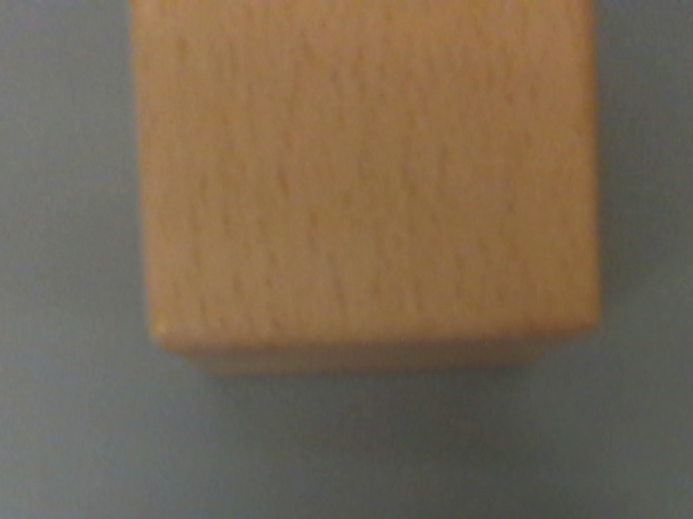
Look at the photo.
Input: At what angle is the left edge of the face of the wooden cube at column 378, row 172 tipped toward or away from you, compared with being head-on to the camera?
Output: toward me by 3 deg
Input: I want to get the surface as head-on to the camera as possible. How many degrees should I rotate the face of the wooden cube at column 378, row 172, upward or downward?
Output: turn it downward by 11 deg
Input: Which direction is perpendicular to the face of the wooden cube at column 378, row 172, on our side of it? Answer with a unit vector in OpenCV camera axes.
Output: x=0.02, y=-0.12, z=-0.99
